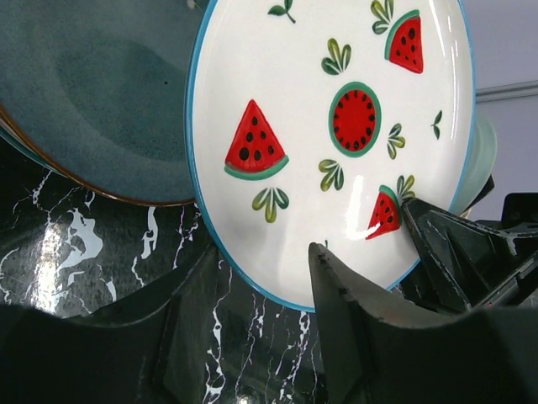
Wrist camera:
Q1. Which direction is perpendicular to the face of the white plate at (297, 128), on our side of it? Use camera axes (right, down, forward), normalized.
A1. [0.60, 0.23, -0.76]

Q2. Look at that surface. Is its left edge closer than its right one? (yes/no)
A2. yes

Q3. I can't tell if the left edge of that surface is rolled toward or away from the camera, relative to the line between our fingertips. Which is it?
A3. toward

